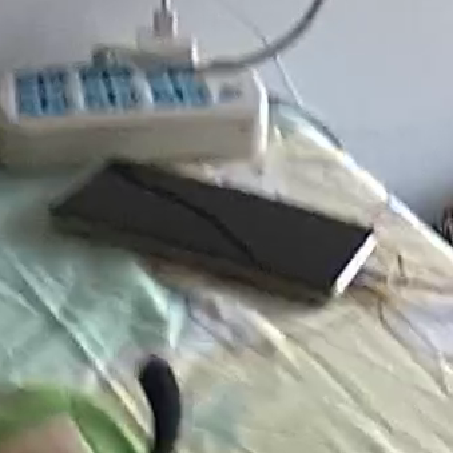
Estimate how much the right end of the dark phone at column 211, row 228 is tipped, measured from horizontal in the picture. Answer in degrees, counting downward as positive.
17
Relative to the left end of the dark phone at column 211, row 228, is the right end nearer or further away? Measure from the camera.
Nearer
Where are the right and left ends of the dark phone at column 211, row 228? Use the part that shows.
column 363, row 277 and column 57, row 184
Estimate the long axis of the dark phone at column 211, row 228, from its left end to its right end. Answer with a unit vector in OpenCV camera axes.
x=0.89, y=0.28, z=-0.37
